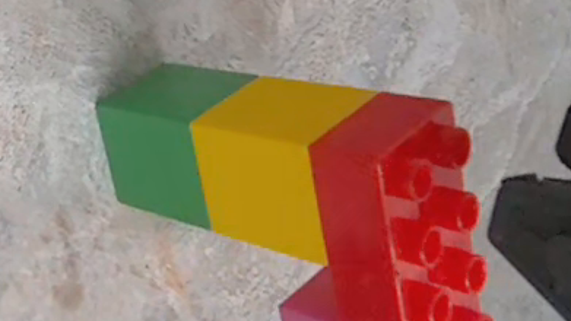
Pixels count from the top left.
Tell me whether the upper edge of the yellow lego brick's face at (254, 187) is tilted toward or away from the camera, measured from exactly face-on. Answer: Toward the camera
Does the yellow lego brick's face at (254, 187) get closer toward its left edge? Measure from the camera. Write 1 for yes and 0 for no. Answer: 0
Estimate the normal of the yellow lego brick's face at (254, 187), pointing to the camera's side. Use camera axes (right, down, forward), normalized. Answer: (-0.54, 0.41, -0.74)
